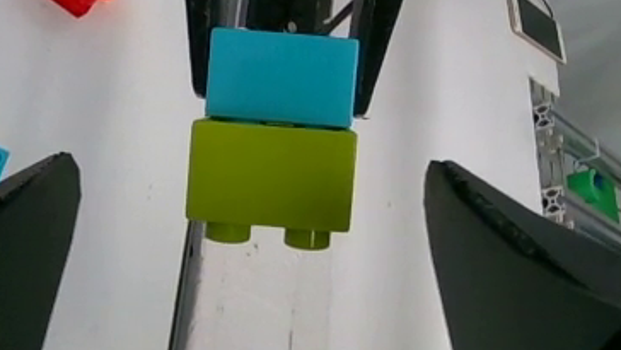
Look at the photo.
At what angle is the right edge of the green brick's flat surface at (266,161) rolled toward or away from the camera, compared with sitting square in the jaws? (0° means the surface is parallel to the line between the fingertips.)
2 degrees toward the camera
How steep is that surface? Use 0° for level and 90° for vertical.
45 degrees
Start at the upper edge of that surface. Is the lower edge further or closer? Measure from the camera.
closer
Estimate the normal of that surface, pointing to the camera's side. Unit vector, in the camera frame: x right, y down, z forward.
x=0.02, y=-0.26, z=-0.97
